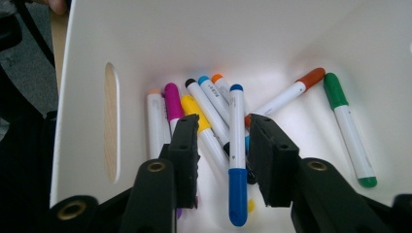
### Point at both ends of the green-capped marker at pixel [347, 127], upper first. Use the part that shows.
[327, 73] and [369, 187]

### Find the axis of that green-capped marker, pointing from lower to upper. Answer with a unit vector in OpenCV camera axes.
[-0.13, -0.93, 0.33]

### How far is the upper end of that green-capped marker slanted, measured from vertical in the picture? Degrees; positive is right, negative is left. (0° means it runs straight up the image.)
-20

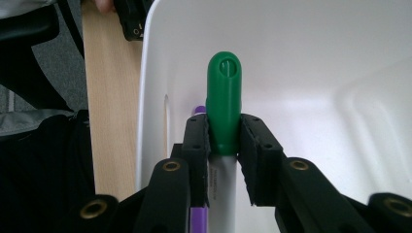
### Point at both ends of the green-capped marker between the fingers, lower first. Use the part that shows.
[223, 154] and [225, 51]

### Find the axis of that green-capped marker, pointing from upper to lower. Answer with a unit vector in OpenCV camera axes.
[-0.02, 1.00, 0.03]

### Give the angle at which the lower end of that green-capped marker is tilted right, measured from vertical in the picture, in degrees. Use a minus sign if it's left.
-1

